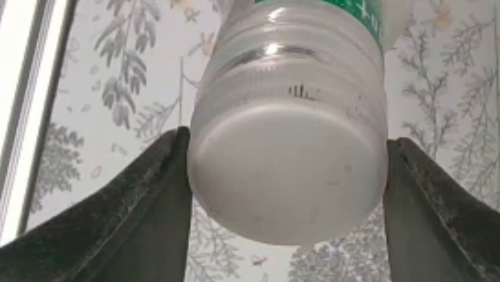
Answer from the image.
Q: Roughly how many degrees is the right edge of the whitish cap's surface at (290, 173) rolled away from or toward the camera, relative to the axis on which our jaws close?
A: 0 degrees.
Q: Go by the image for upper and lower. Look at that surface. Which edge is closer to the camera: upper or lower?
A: Upper.
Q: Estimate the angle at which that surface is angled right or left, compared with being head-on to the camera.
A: 1 degree left.
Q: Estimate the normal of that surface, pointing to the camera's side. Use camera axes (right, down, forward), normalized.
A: x=-0.06, y=0.62, z=-0.78
